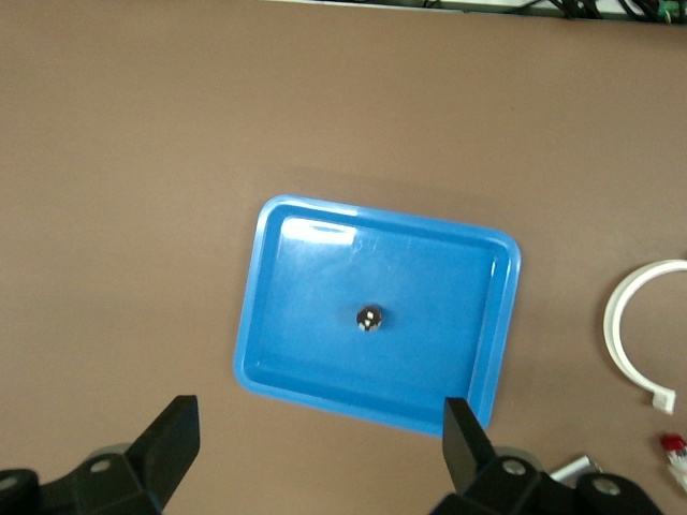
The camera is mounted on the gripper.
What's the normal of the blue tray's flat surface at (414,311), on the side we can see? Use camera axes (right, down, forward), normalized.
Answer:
(-0.13, 0.00, -0.99)
